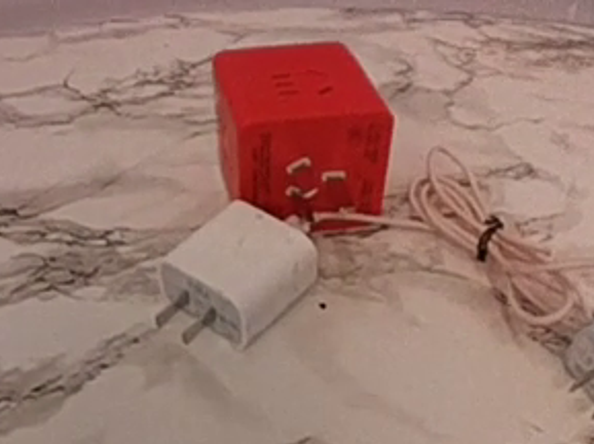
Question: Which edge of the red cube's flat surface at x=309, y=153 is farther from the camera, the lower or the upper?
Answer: lower

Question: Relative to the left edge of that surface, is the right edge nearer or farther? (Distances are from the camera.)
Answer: farther

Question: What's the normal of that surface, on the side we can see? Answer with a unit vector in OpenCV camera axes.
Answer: (0.23, 0.63, -0.74)

